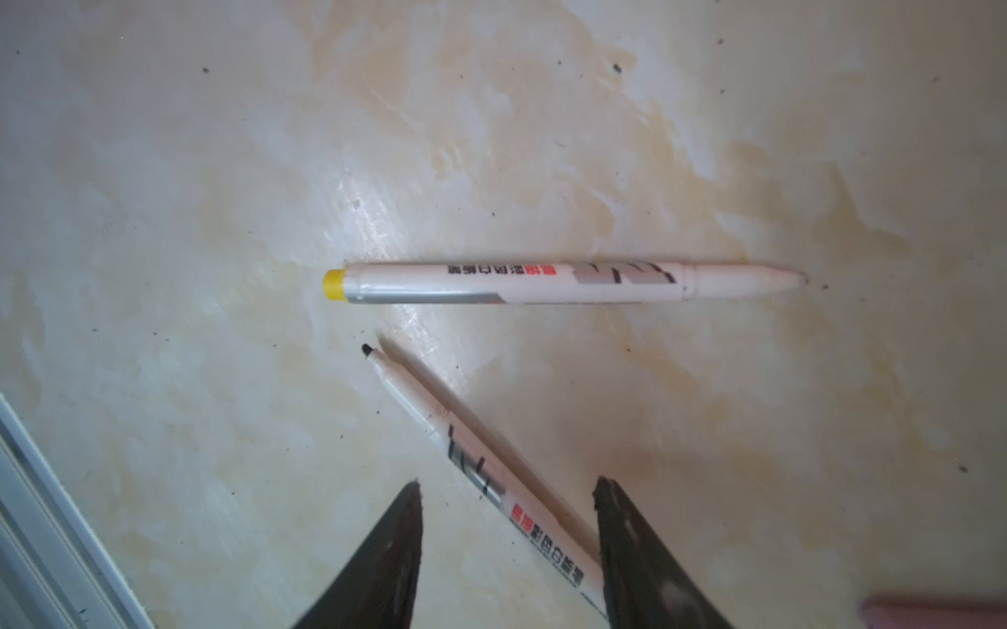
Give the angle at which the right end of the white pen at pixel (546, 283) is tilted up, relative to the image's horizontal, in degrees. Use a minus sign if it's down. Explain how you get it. Ends: right (806, 280); left (323, 286)
Result: 1
